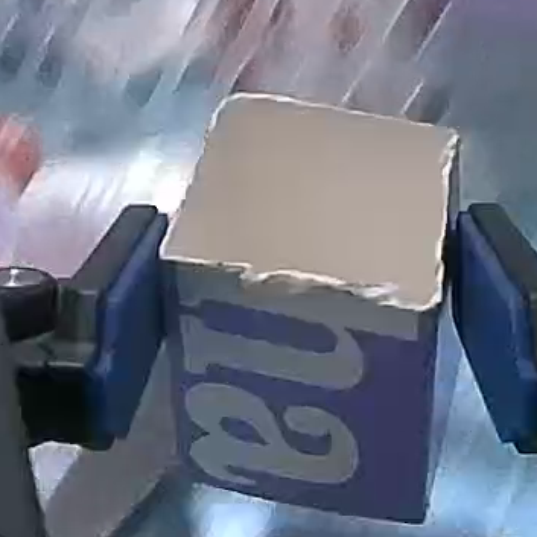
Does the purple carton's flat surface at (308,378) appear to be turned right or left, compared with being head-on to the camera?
left
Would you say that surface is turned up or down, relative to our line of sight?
down
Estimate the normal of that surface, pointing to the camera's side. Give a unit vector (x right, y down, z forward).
[-0.28, 0.57, -0.77]
